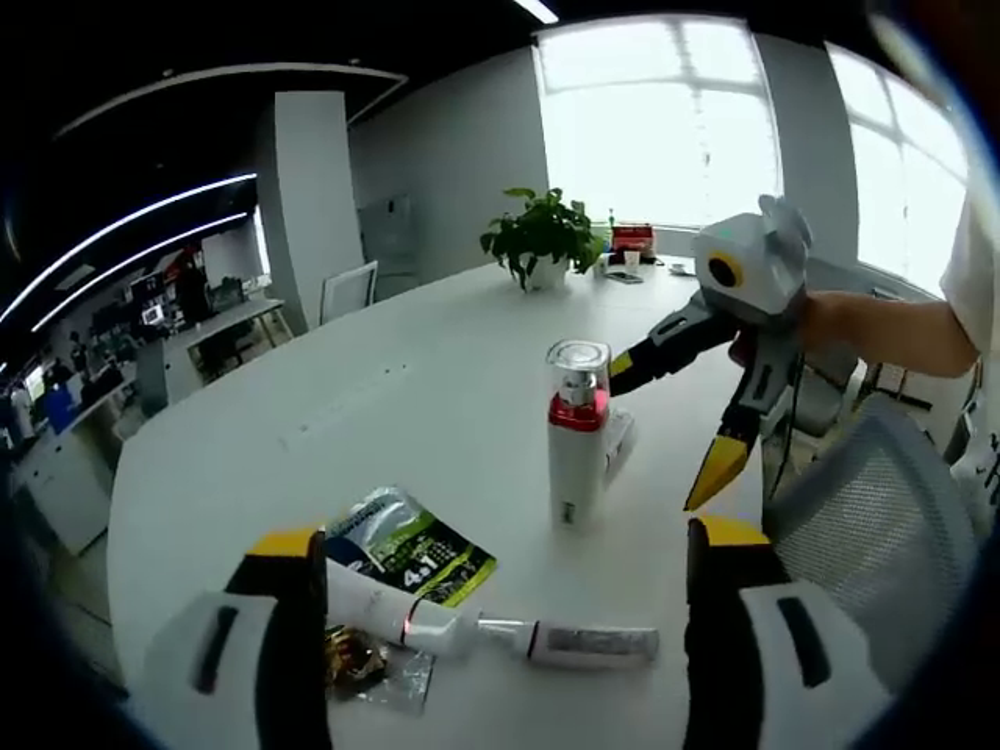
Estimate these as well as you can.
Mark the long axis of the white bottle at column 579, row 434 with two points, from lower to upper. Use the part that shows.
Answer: column 573, row 527 and column 582, row 341
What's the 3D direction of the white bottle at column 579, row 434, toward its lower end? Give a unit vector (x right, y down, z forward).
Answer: (0.08, 0.91, 0.40)
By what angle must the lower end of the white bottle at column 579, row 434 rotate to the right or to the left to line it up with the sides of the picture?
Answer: turn it 3° right
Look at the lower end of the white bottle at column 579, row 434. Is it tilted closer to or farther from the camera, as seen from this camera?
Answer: farther
